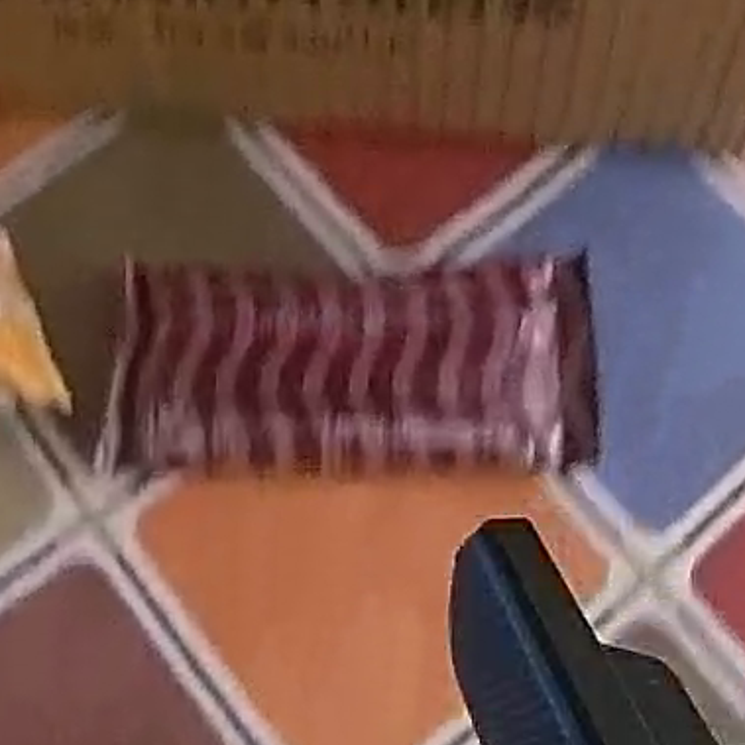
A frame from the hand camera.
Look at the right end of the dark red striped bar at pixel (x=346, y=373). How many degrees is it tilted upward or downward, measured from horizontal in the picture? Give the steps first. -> Ends: right (x=597, y=369); left (x=96, y=371)
Result: 0 deg.
